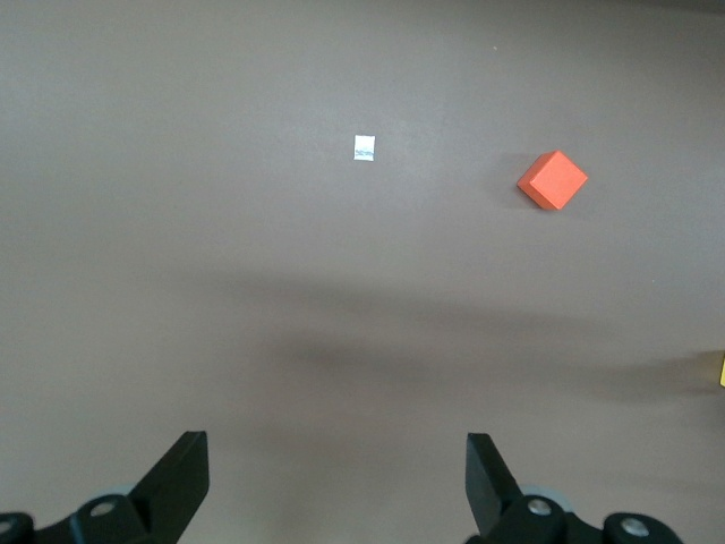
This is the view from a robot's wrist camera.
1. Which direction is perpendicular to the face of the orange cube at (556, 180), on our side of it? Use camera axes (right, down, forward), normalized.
(0.00, 0.18, -0.98)
